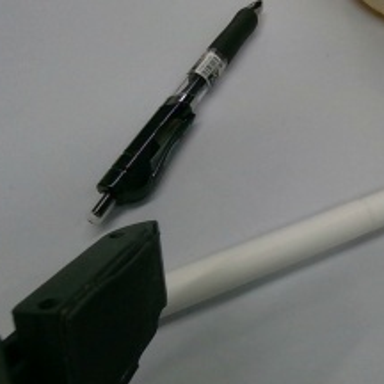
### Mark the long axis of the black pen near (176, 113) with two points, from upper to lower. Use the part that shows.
(259, 0) and (95, 224)

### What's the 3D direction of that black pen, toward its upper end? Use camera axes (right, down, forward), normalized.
(0.45, -0.76, 0.46)

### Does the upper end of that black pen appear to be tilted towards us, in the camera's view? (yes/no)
No.

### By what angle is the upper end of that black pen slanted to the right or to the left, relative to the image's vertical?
To the right by 36 degrees.

